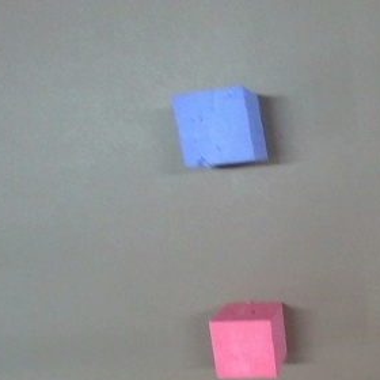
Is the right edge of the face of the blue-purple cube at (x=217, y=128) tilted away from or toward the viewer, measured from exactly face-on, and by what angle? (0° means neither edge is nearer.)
16 deg toward
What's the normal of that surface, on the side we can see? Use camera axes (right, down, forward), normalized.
(-0.33, 0.09, -0.94)
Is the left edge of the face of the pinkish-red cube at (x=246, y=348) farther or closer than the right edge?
Farther
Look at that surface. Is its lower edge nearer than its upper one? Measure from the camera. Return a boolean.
False
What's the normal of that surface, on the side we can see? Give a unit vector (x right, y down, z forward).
(-0.35, 0.08, -0.93)
